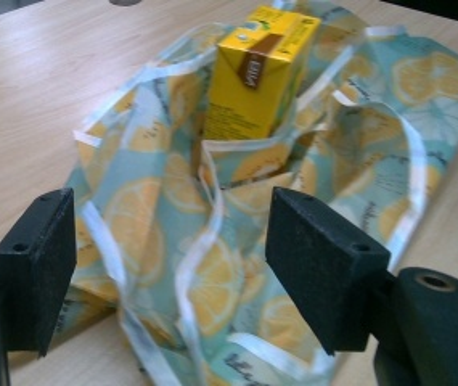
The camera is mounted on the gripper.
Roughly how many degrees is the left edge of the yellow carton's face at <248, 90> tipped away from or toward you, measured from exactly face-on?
20° away from me.
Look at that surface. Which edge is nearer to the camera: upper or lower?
The upper edge.
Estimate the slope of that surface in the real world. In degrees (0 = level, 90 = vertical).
87°.
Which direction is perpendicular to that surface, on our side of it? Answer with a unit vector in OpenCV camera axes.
x=-0.36, y=0.62, z=-0.70
